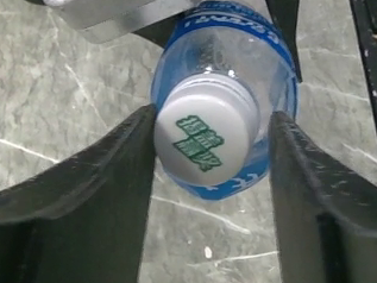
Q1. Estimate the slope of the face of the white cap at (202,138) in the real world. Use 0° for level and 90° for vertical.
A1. 47°

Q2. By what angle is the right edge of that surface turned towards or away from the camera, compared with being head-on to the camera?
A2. towards the camera by 7°

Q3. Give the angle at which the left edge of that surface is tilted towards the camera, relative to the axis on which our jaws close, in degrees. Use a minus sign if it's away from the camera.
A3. -2

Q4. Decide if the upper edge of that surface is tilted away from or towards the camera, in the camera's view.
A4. towards the camera

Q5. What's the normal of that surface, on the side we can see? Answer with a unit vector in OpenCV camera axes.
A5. (-0.14, 0.44, -0.89)

